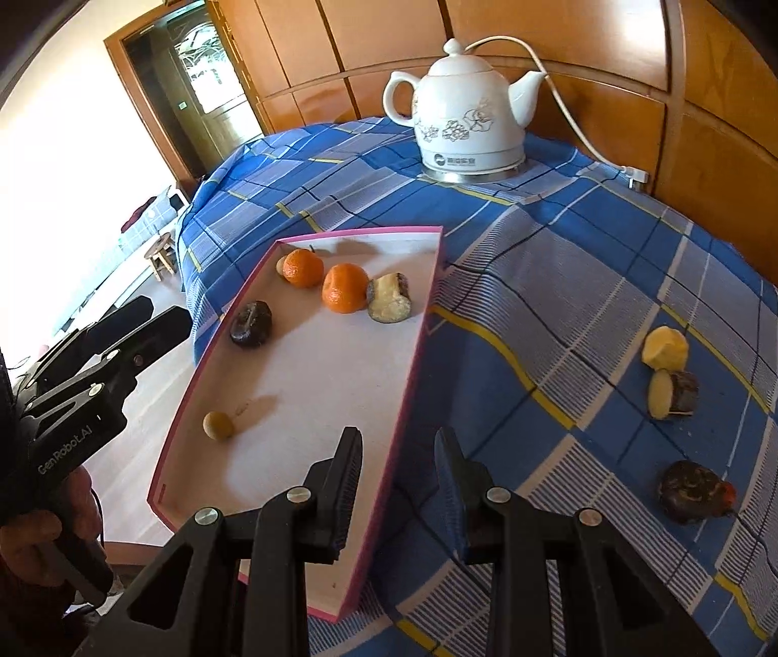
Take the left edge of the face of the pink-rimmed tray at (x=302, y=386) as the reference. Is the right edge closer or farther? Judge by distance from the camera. Closer.
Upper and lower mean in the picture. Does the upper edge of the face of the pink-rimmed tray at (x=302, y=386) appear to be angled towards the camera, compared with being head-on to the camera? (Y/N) N
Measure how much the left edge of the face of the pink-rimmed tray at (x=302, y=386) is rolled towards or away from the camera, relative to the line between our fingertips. Away from the camera by 13 degrees.
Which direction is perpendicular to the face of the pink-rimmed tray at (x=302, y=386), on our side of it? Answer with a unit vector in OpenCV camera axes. x=-0.24, y=-0.59, z=-0.77
